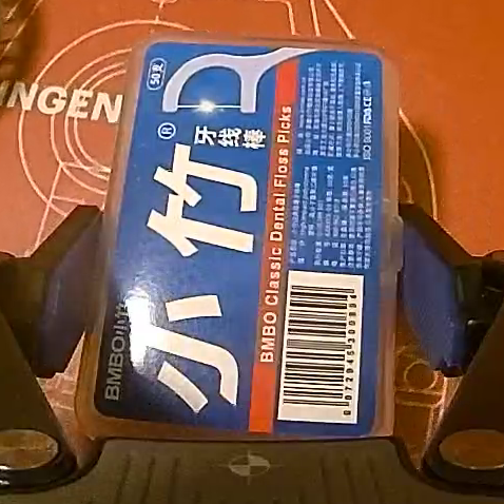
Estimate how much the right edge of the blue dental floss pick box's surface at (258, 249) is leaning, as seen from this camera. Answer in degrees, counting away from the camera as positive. -2
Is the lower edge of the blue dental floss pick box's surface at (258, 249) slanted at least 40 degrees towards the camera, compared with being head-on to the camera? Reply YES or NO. NO
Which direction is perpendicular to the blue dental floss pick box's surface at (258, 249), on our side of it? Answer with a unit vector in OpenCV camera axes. [-0.04, -0.28, -0.96]
